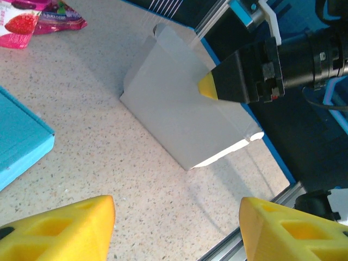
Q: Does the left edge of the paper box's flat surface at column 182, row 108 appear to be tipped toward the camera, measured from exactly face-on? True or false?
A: false
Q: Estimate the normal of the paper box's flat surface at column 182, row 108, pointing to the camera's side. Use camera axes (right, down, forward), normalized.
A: [-0.53, 0.51, -0.68]
